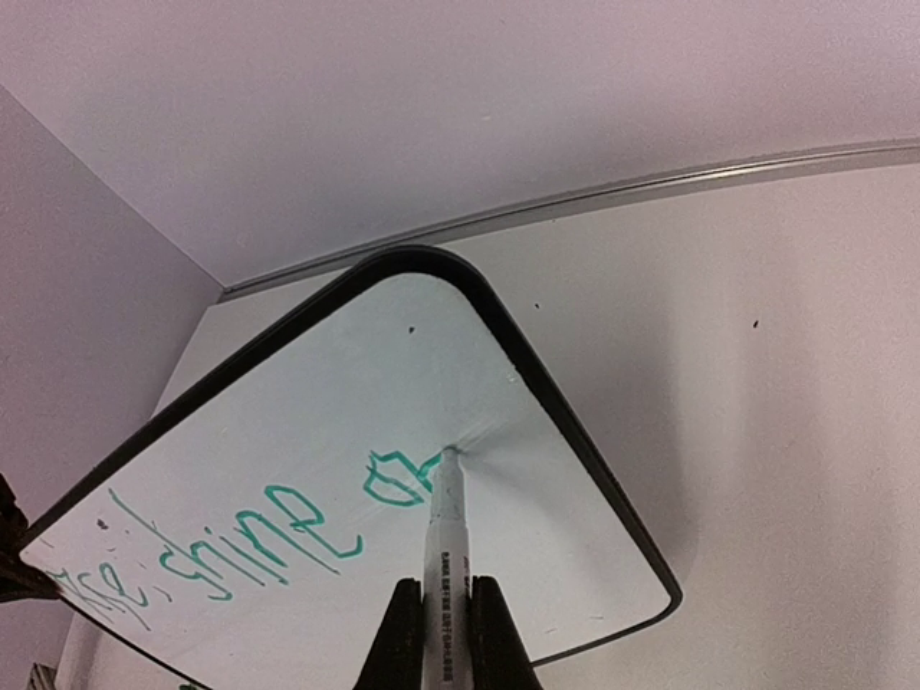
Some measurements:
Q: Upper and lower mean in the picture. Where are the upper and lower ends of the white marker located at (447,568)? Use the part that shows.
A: (449,447) and (444,689)
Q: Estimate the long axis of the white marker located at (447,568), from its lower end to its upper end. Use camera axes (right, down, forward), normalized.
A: [-0.01, -0.27, 0.96]
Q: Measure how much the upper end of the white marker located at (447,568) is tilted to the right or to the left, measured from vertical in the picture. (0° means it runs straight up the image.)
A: right by 1 degree
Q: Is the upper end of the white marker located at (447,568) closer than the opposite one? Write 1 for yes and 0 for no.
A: 0
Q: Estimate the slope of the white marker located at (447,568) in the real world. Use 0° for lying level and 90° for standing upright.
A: 30 degrees
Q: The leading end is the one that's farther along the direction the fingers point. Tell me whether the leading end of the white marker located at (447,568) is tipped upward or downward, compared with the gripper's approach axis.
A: down
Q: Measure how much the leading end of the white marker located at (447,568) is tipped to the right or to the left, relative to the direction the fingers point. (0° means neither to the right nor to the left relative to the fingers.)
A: right by 1 degree
